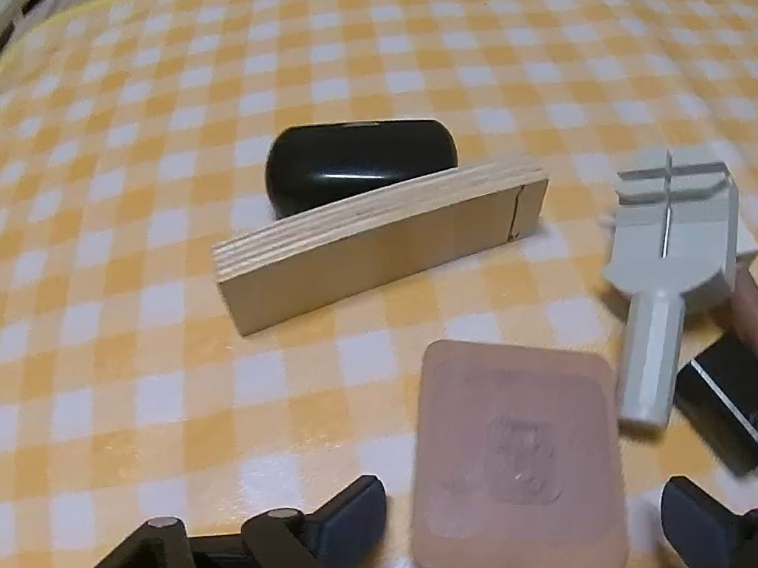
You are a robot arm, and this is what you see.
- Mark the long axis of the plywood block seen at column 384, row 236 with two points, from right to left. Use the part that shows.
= column 549, row 183 and column 222, row 298
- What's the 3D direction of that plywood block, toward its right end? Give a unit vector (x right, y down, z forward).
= x=0.93, y=-0.34, z=0.16
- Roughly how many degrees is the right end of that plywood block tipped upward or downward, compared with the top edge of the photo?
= 19 degrees upward
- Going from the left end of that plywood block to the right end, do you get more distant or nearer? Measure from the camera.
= more distant
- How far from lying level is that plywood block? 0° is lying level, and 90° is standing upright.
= 0 degrees
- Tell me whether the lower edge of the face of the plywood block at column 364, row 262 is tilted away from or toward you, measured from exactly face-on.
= away from me
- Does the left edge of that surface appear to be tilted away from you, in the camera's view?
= no
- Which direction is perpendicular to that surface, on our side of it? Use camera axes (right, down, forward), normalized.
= x=0.36, y=0.69, z=-0.63
